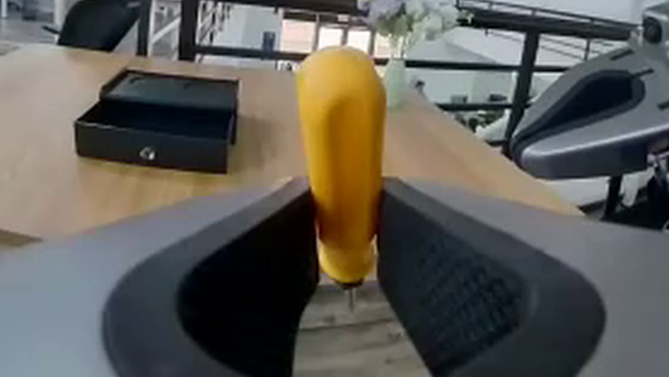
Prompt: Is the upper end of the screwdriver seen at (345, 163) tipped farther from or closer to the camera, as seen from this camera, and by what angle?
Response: 50° closer.

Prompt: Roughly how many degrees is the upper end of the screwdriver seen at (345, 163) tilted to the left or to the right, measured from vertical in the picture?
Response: 2° left.

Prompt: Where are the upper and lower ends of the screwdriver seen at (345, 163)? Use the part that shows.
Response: (341, 46) and (350, 288)

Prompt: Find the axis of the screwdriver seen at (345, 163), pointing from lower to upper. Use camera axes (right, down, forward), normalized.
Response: (-0.04, -0.67, -0.74)

